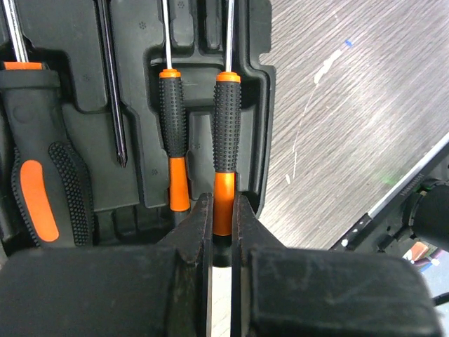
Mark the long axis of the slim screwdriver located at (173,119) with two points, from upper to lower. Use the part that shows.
(164,0) and (181,223)
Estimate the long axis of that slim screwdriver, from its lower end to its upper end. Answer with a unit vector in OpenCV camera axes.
x=-0.03, y=-0.96, z=-0.27
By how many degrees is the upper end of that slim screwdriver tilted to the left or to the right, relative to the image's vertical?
5 degrees left.
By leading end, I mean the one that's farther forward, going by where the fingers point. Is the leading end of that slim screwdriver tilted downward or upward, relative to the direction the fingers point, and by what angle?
56 degrees up.
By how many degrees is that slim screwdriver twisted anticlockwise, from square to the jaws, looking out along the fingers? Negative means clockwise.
3
